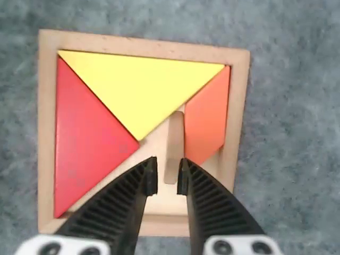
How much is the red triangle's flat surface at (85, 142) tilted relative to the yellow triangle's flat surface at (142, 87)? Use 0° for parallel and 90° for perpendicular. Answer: 2°
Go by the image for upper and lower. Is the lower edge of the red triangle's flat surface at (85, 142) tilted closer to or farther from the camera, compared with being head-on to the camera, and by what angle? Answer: farther by 12°
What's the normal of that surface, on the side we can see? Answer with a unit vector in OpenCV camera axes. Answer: (0.04, 0.14, -0.99)
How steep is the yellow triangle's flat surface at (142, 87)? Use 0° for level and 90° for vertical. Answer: 1°
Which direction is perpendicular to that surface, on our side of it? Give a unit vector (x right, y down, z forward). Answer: (0.06, 0.11, -0.99)
